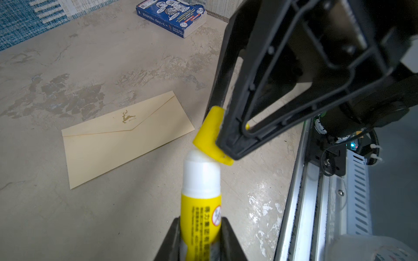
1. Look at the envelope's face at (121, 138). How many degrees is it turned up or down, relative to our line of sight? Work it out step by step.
Normal (right, down, forward): [0.14, -0.49, -0.86]
Result: 28° up
